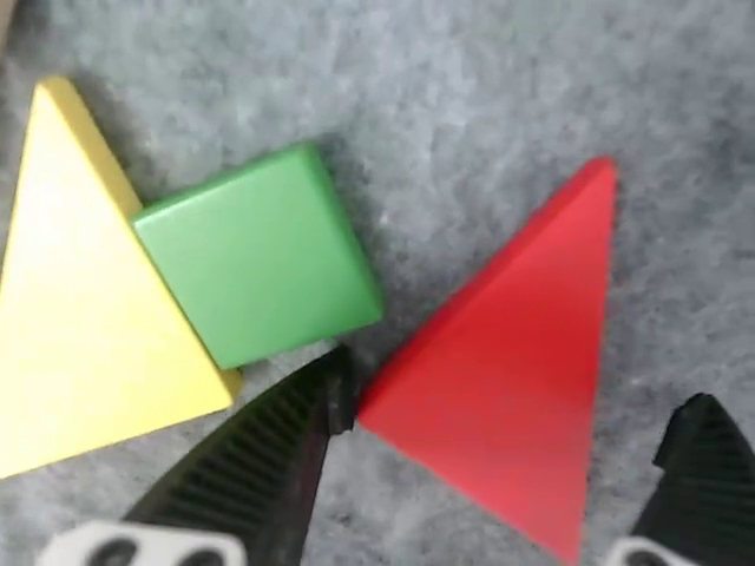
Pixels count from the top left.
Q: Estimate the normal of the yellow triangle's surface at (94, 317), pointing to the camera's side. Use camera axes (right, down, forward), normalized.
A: x=-0.02, y=0.43, z=-0.90
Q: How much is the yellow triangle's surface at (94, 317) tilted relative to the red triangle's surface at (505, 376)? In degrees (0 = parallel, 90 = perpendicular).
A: 2°
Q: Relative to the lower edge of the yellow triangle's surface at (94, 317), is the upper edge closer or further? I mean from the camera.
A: closer
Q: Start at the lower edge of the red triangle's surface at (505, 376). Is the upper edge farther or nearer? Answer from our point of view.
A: nearer
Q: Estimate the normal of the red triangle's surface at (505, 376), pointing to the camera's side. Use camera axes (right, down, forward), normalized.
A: x=0.01, y=0.44, z=-0.90
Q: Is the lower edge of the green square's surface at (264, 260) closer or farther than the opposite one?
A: farther
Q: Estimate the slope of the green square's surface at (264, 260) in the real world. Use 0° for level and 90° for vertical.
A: 3°
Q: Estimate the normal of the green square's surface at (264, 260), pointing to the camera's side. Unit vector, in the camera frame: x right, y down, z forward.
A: x=-0.03, y=0.45, z=-0.89
